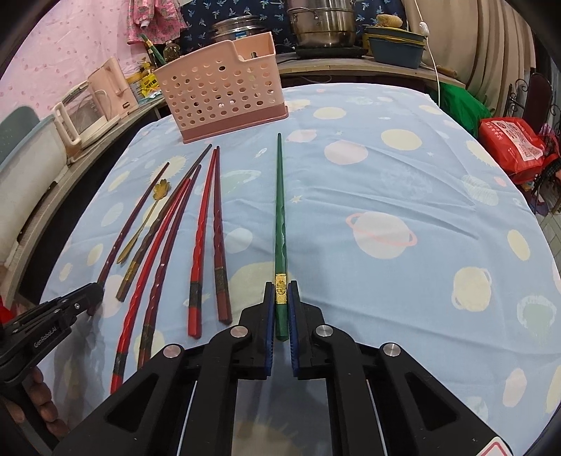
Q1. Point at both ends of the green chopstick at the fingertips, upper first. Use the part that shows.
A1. 279,133 and 282,341

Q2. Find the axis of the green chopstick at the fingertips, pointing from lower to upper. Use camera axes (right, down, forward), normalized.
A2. (-0.01, -0.73, 0.68)

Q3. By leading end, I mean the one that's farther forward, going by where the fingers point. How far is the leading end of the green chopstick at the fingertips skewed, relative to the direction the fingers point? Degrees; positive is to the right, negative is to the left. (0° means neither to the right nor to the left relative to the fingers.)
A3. -1

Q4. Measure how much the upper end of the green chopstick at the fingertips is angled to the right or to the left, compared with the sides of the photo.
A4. left by 1 degree

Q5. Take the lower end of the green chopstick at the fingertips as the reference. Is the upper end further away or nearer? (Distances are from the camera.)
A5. further away

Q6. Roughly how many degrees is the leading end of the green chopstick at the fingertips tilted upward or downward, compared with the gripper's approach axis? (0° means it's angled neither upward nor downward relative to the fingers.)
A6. up by 34 degrees

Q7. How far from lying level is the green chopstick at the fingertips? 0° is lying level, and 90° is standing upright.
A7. 3 degrees

